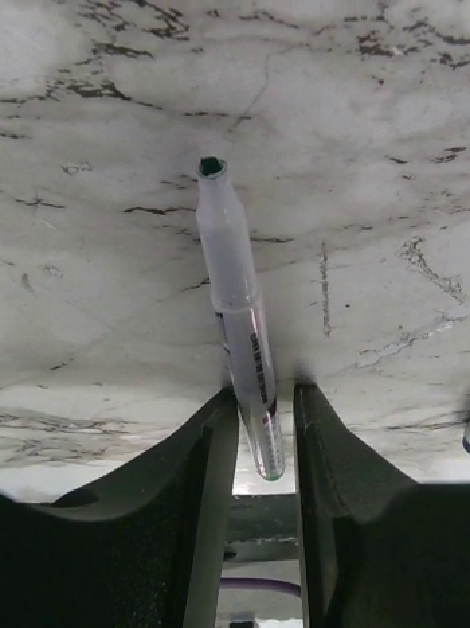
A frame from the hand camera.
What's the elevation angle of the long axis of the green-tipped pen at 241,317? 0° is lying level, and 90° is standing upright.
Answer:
3 deg
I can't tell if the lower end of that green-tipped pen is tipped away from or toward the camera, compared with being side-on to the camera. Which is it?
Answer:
away
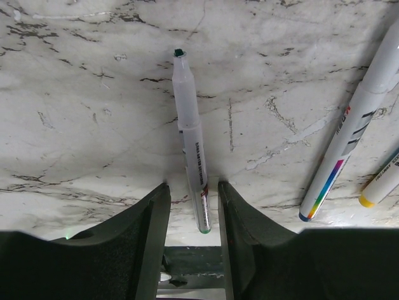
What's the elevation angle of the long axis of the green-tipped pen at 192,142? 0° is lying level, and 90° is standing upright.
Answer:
2 deg
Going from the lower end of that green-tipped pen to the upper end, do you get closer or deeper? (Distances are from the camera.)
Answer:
closer
